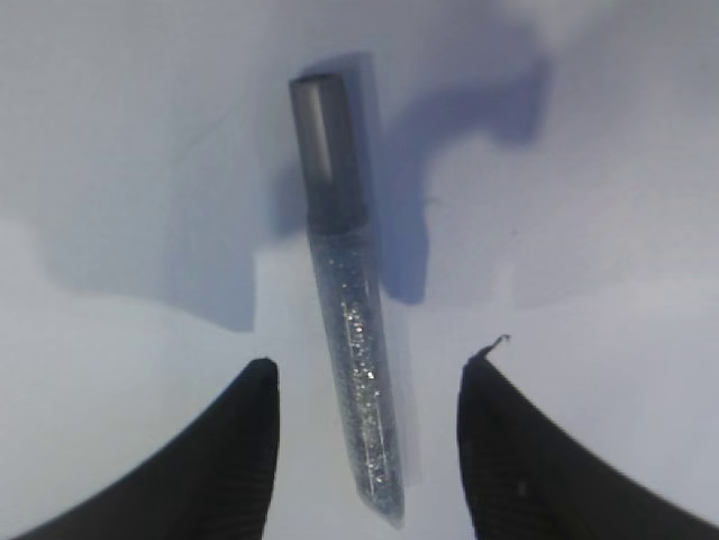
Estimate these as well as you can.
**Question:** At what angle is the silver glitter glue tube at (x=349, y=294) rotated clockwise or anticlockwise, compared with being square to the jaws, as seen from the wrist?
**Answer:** anticlockwise by 7 degrees

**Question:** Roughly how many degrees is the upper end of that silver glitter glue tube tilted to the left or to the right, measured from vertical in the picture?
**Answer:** left by 8 degrees

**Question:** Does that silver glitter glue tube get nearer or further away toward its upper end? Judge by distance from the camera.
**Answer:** nearer

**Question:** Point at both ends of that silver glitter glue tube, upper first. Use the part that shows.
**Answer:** (x=317, y=75) and (x=383, y=528)

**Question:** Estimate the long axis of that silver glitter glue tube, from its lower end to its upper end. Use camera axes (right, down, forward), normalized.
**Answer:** (-0.12, -0.88, -0.46)

